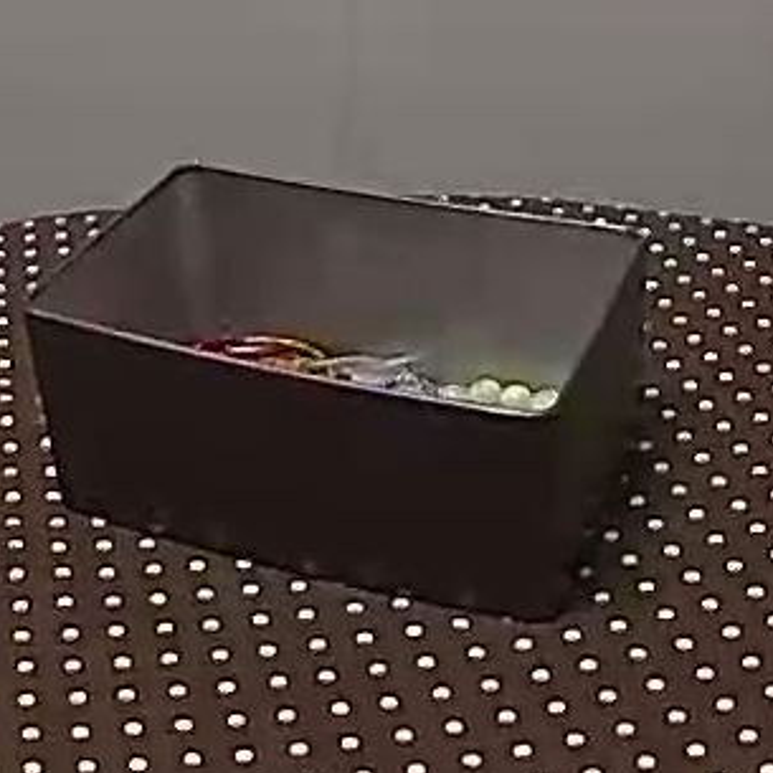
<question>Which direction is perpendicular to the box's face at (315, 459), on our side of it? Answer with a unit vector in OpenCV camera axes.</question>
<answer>[-0.36, 0.55, -0.75]</answer>
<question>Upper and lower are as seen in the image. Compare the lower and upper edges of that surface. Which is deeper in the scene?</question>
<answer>Lower.</answer>
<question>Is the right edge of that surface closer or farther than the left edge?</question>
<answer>Closer.</answer>
